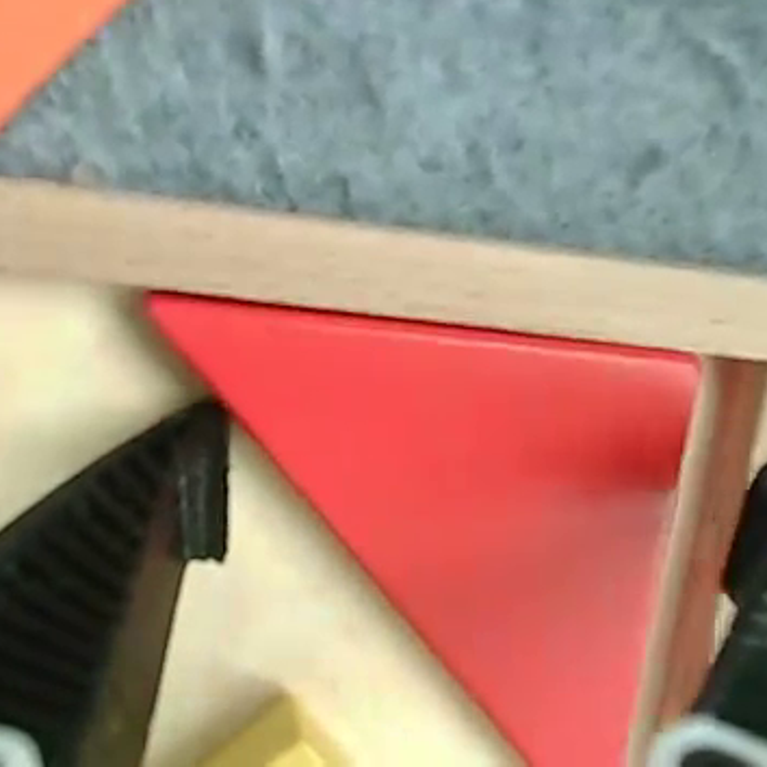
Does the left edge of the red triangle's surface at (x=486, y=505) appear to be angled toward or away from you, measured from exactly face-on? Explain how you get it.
Normal (right, down, forward): (0.18, 0.33, -0.93)
Result: toward
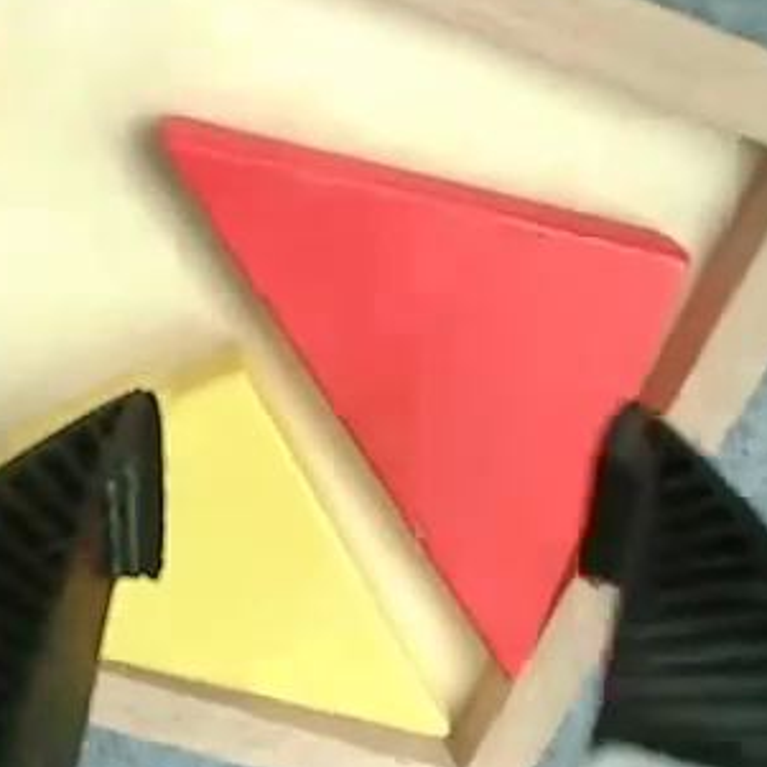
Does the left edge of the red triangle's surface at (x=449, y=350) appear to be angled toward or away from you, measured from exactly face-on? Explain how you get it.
Normal (right, down, forward): (0.14, 0.46, -0.88)
Result: toward
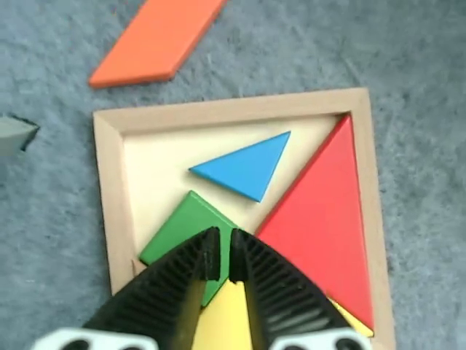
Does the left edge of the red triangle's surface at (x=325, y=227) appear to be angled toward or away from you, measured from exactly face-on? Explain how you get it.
Normal (right, down, forward): (0.10, -0.02, -0.99)
Result: toward
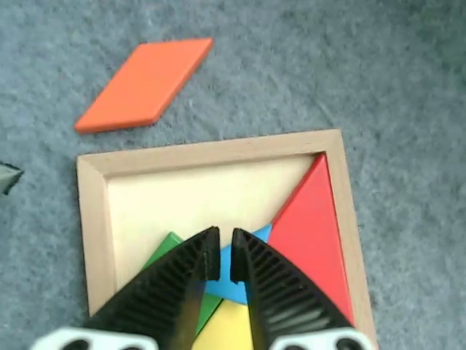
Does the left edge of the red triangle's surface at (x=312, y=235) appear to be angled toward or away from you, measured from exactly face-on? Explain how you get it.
Normal (right, down, forward): (0.13, -0.14, -0.98)
Result: toward
